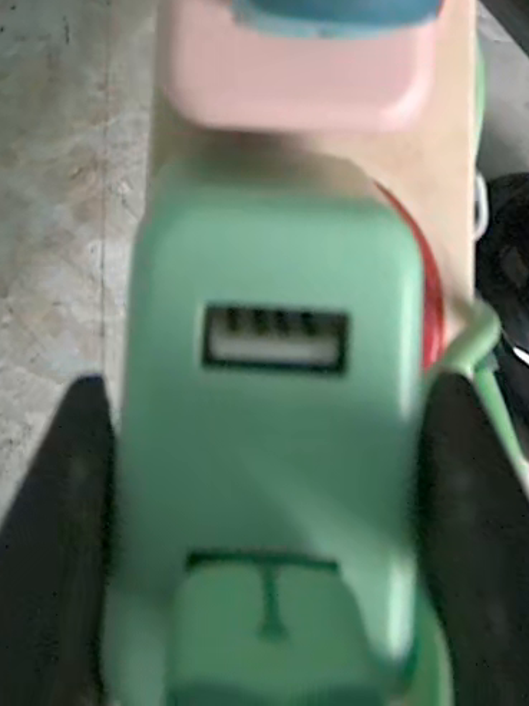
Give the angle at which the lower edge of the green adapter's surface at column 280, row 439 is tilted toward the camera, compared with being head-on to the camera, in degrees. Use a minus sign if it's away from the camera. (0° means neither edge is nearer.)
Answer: -22
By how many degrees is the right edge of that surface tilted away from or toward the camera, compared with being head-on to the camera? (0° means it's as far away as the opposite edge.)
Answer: 5 degrees away from the camera
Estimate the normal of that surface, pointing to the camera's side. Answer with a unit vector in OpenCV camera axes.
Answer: [0.06, 0.31, -0.95]
